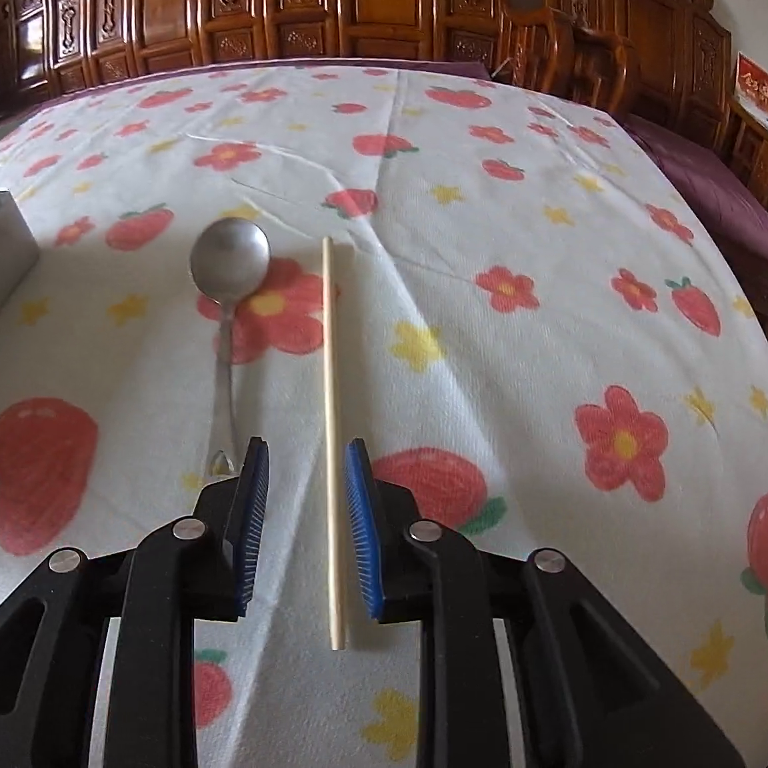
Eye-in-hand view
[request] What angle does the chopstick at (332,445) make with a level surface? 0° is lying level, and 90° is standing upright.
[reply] 1 degree
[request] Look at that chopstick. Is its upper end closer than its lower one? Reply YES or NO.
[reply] NO
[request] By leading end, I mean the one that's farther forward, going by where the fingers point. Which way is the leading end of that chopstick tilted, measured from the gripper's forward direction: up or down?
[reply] up
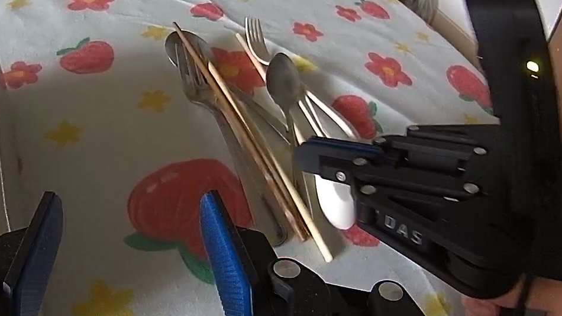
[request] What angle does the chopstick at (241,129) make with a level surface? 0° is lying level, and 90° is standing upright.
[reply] 5 degrees
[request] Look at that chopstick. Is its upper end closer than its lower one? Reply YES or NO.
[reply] NO
